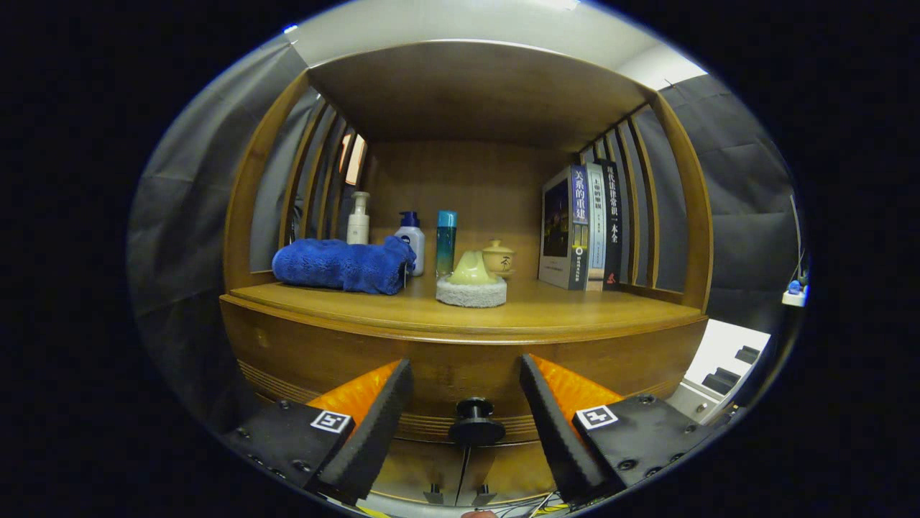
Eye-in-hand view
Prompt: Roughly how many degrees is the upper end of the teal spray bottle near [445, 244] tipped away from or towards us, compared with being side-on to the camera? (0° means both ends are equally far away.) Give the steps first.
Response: Ends: upper [448, 210]; lower [443, 277]
Axis, lower to upper (right, down, forward): x=0.06, y=-0.99, z=-0.12
Result: 3 deg towards

